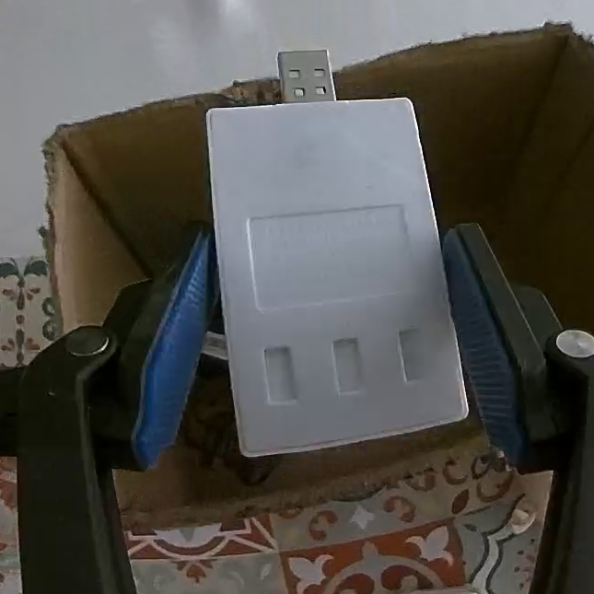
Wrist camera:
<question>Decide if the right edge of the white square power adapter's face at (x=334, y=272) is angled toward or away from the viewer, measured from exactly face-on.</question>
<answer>Away from the viewer.</answer>
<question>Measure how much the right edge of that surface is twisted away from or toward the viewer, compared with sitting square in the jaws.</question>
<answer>Away from the viewer by 9°.</answer>
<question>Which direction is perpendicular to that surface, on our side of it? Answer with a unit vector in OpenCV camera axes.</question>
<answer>x=0.12, y=-0.05, z=-0.99</answer>
